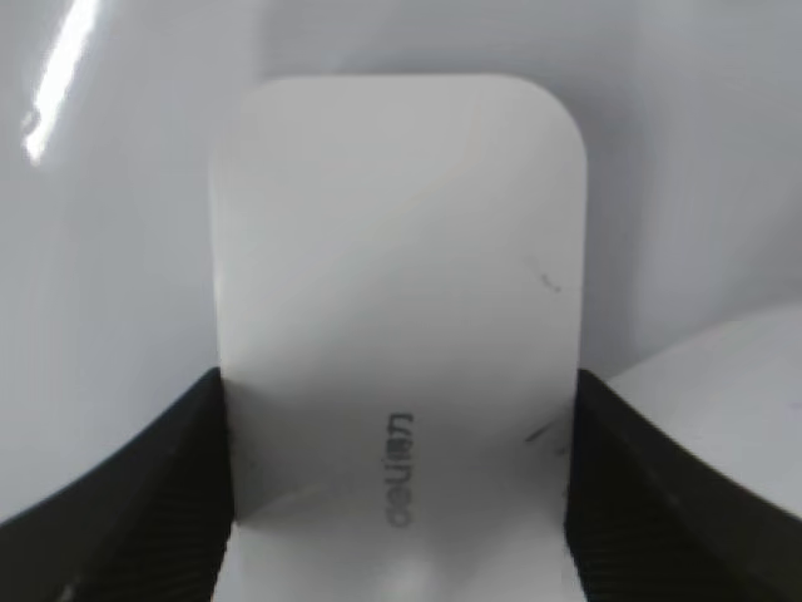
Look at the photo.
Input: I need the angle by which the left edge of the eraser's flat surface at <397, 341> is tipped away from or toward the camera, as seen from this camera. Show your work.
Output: Normal (right, down, forward): (-0.02, 0.24, -0.97)
Result: away by 2 degrees
